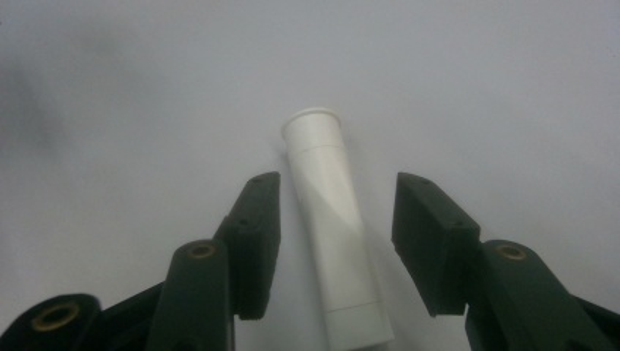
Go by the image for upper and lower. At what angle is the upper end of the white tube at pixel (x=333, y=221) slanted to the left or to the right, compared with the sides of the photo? 14° to the left.
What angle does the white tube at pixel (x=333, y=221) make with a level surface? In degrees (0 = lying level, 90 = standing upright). 1°.
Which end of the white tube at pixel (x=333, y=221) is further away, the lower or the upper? The upper end.
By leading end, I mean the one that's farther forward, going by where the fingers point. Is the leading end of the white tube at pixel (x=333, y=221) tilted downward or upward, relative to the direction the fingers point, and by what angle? 44° upward.
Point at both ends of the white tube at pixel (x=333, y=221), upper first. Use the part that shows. (x=305, y=110) and (x=364, y=346)
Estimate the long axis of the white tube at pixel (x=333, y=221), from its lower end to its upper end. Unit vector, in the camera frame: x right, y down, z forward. x=-0.20, y=-0.86, z=0.47
